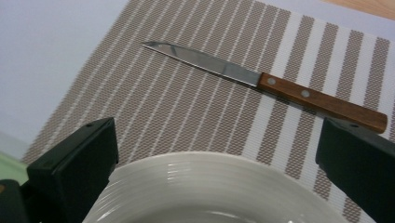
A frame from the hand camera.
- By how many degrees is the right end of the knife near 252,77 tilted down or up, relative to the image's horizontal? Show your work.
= Ends: right 387,125; left 143,40
Result: 19° down
